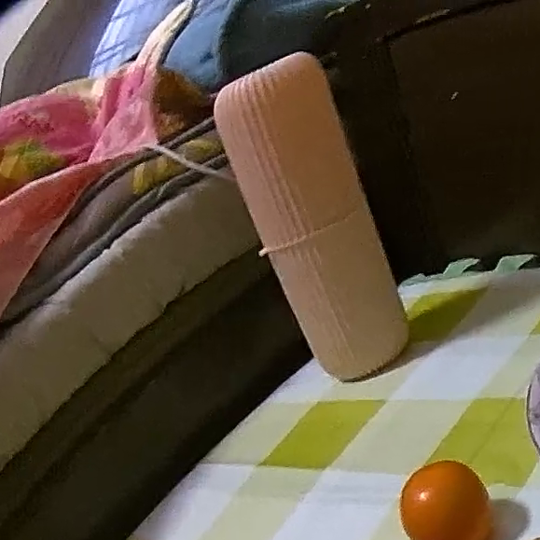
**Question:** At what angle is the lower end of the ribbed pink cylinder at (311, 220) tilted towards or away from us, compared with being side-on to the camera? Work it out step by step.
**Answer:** Ends: lower (375, 370); upper (255, 70)
Axis, upper to lower (right, down, forward): (0.45, 0.86, 0.23)
Result: 12 deg away

